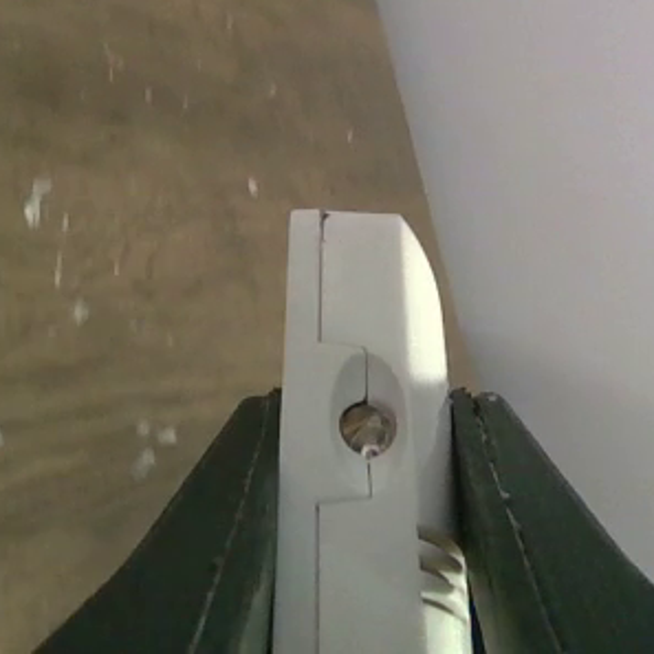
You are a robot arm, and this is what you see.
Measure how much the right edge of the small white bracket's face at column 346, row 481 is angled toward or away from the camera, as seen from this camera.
toward by 3°

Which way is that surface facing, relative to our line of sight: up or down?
up

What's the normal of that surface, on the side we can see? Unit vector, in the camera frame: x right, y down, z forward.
(-0.07, -0.35, -0.94)

